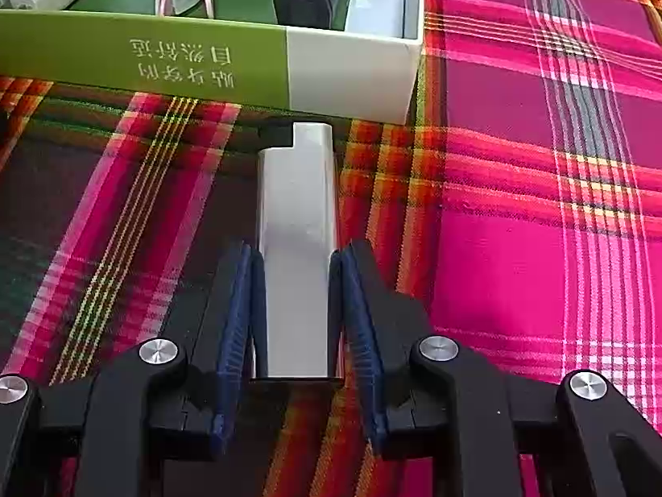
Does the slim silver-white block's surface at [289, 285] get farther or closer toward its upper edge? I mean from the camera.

Farther

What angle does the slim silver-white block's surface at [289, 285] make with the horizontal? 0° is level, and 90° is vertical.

4°

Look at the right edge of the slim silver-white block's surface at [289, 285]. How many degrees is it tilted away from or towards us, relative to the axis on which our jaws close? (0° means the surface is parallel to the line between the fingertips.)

4° towards

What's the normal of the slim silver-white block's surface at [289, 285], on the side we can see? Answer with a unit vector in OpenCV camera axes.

(0.00, -0.37, -0.93)

